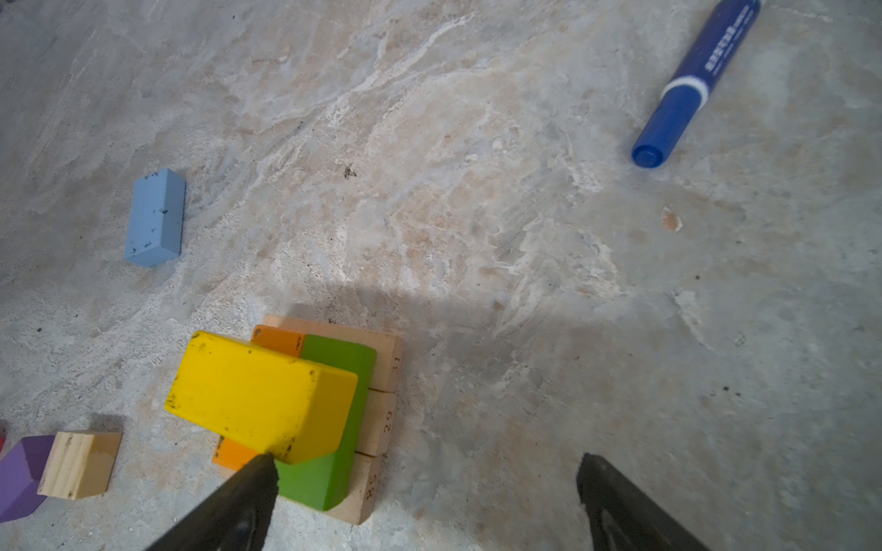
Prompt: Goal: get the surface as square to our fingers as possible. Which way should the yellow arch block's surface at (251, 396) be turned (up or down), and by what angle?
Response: turn it 44 degrees down

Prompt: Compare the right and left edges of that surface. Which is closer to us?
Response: right

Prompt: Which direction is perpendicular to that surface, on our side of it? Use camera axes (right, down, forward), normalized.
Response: x=-0.20, y=-0.34, z=-0.92

